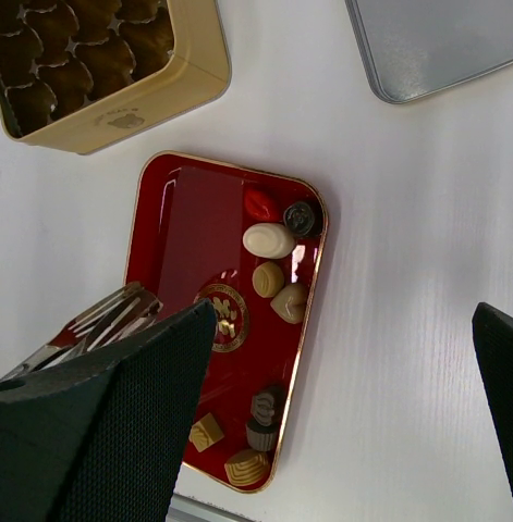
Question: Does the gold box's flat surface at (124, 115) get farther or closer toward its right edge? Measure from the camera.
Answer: farther

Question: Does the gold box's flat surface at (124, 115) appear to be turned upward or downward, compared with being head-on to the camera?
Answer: down

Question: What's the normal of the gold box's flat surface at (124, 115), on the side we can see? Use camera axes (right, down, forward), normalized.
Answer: [0.20, 0.98, -0.07]

